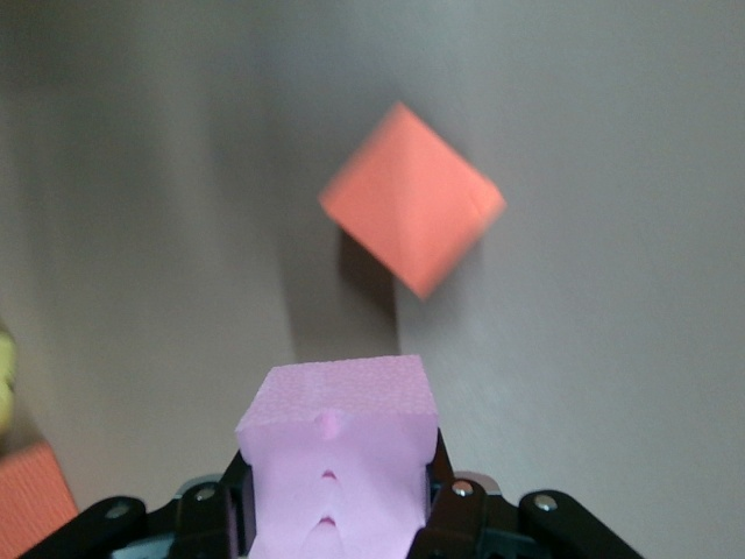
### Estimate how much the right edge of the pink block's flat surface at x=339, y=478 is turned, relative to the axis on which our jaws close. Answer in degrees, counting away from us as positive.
1

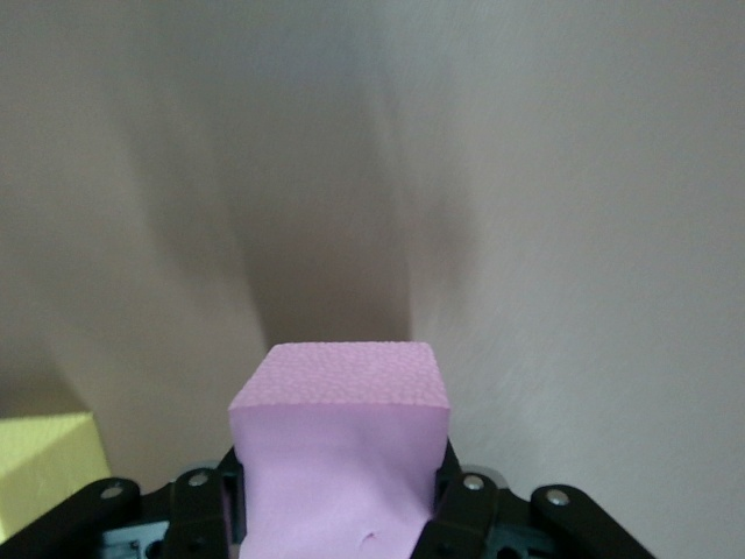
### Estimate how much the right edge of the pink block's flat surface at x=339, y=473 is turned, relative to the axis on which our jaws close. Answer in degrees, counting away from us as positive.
0

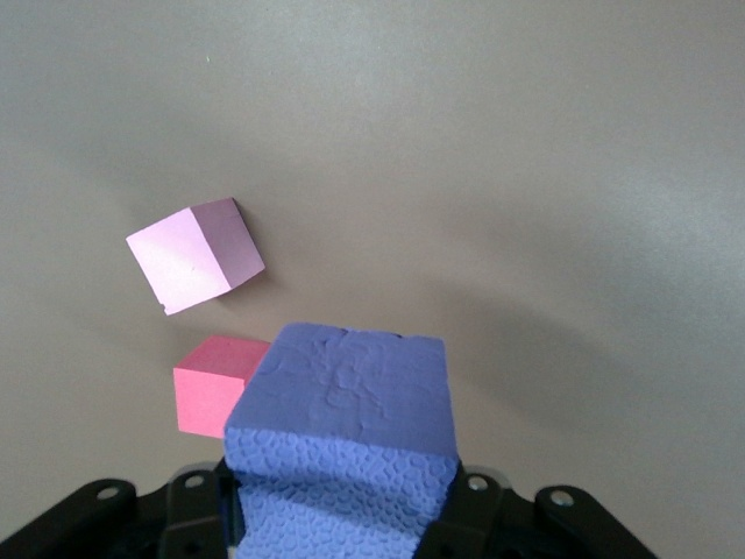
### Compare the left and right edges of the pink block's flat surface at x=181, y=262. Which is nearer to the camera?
right

